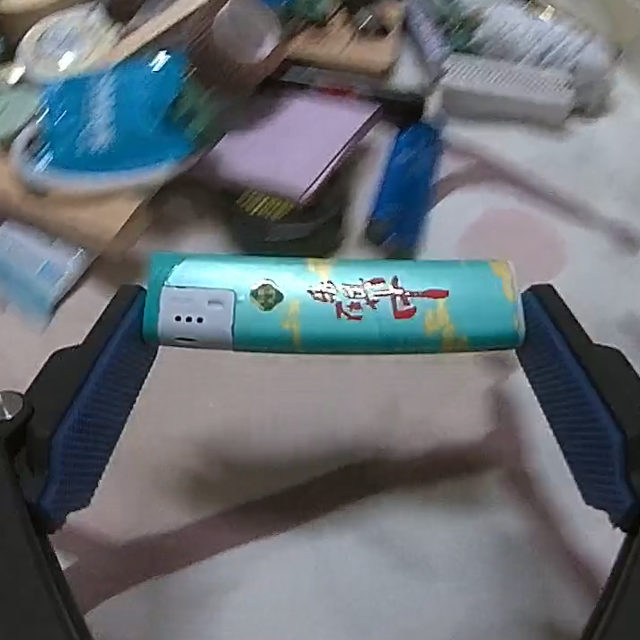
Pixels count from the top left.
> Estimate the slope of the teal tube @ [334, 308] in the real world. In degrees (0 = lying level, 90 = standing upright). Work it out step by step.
Ends: left [143, 293]; right [525, 309]
Axis, right to left (right, down, forward): x=-1.00, y=-0.05, z=-0.01
Up: x=0.04, y=-0.55, z=-0.84
Result: 0 deg.
